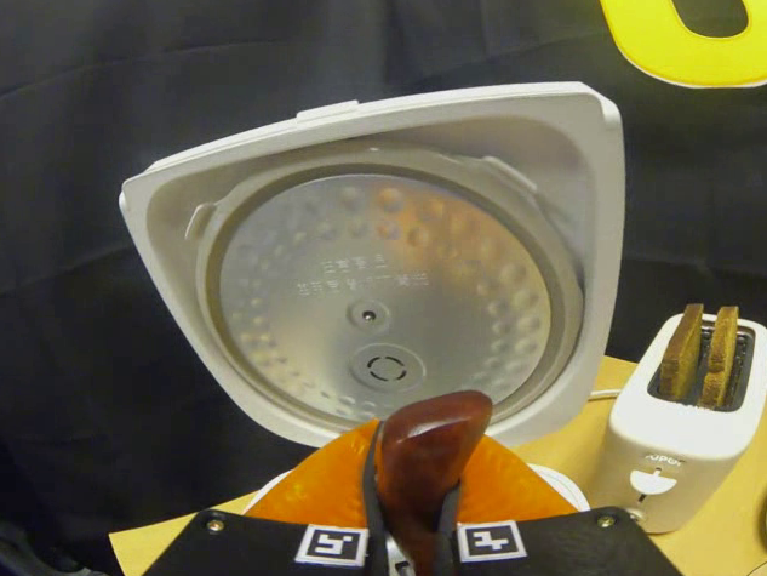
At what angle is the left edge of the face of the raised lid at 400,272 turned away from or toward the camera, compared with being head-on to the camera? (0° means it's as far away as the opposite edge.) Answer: away from the camera by 8°
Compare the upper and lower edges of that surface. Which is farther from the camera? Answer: the lower edge
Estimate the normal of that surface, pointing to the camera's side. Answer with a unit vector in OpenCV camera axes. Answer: x=-0.16, y=0.54, z=-0.82
